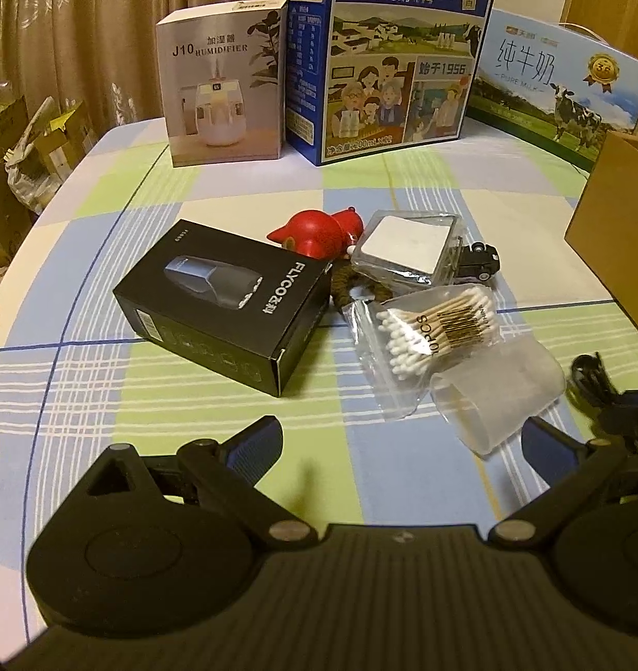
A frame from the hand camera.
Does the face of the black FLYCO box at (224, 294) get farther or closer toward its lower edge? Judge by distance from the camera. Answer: Closer.
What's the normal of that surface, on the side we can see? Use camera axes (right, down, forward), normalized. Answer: (-0.02, -0.57, -0.82)
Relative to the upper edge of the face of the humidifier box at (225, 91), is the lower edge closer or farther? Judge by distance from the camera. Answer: Farther.
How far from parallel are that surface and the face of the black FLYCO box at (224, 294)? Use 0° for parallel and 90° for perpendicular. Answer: 87 deg.
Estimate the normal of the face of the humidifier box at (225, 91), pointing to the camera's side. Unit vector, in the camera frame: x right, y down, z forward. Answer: (0.05, 0.79, -0.61)
